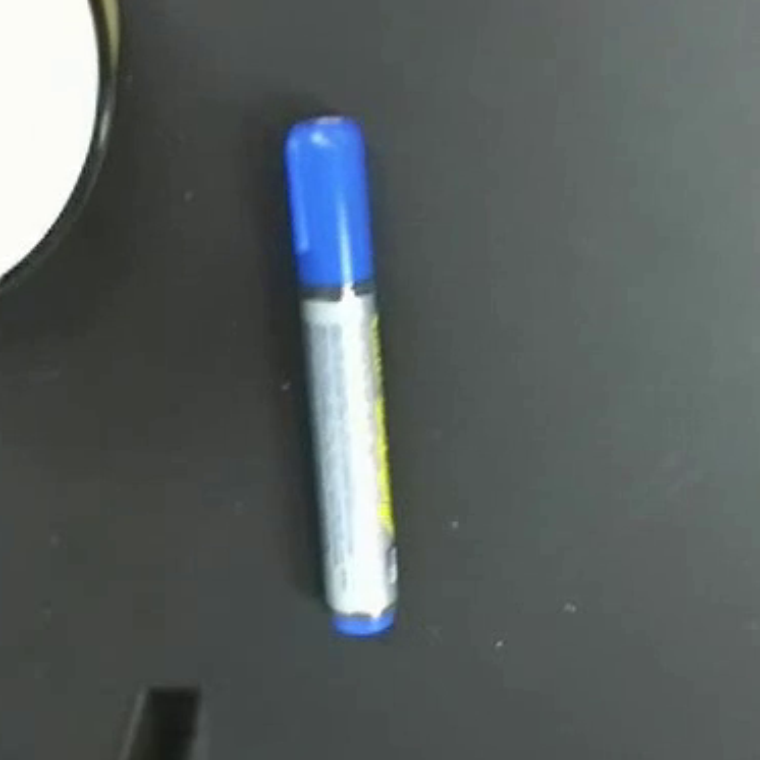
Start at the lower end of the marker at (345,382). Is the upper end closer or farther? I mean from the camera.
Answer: closer
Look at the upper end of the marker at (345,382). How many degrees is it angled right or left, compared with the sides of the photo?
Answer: left by 5°
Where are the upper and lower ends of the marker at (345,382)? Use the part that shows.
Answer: (323,117) and (365,635)
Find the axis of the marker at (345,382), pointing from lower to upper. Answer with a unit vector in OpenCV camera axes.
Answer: x=-0.07, y=-0.95, z=-0.31
